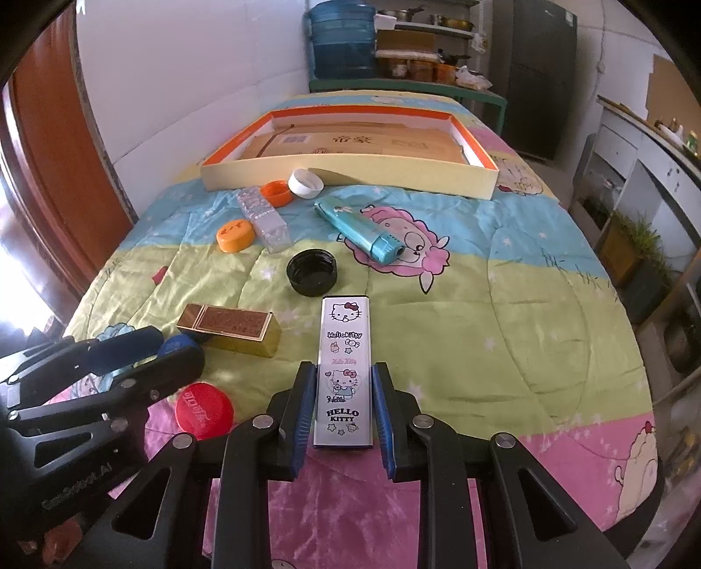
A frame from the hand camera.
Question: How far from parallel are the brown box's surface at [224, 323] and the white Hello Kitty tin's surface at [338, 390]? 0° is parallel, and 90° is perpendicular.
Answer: 2°

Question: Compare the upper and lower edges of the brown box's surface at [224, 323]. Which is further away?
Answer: upper

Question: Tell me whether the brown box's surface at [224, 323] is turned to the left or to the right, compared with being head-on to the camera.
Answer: left

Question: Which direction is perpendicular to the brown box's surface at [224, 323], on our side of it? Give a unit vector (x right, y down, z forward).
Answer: x=-0.08, y=-0.63, z=-0.78

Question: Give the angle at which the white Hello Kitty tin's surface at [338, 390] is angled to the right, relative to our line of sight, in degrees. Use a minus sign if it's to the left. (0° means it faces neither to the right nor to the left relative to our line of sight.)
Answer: -8

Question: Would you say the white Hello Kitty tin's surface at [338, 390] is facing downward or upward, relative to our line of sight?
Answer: up

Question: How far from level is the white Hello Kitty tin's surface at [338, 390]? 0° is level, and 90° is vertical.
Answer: 5°

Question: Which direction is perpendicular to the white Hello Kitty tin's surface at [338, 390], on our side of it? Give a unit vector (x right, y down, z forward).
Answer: x=-0.10, y=-0.61, z=-0.79

